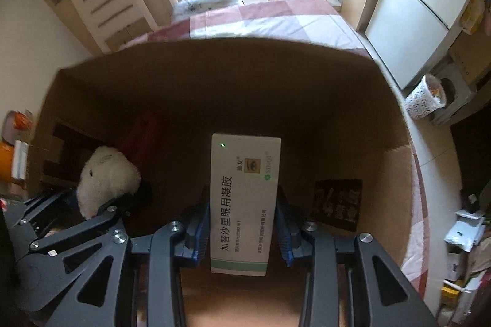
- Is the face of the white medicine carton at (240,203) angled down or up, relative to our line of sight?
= Down.
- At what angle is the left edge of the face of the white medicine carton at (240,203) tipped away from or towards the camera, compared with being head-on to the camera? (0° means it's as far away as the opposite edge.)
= 4° away.
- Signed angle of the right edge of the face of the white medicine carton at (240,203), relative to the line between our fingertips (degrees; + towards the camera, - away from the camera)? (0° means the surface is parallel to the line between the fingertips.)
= 3
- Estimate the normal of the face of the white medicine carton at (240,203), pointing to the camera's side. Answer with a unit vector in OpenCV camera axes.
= [-0.04, 0.12, -0.99]
